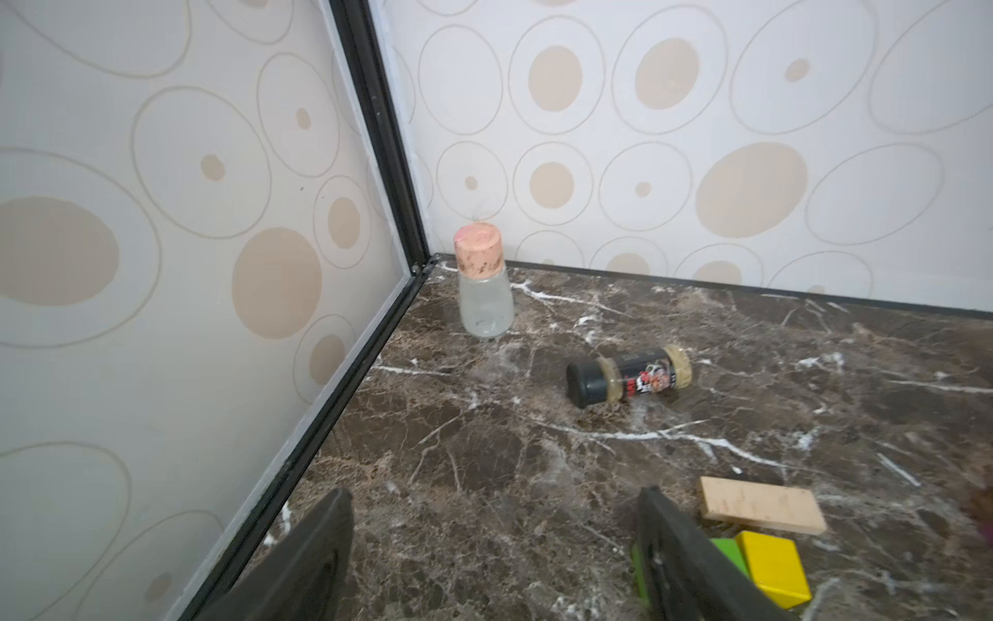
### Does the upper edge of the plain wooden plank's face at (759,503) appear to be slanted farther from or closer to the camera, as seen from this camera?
Farther from the camera.

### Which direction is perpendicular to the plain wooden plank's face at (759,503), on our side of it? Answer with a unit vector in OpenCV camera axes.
[-0.09, -0.71, -0.70]

